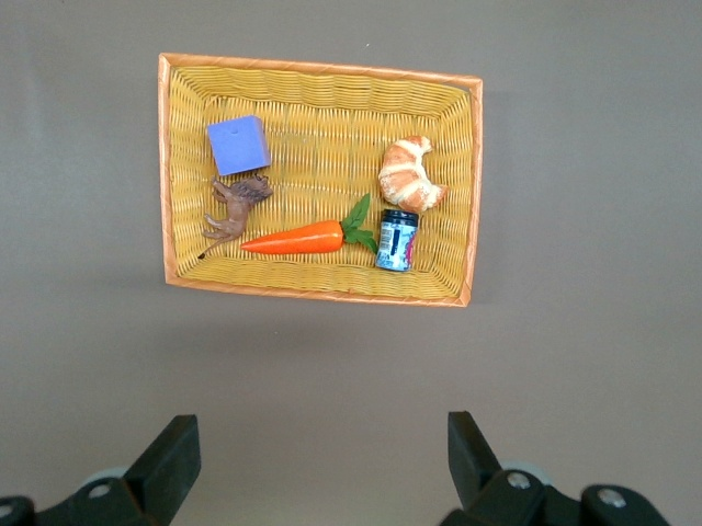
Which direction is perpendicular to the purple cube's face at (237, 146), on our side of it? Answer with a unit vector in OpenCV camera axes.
x=0.06, y=0.16, z=-0.99

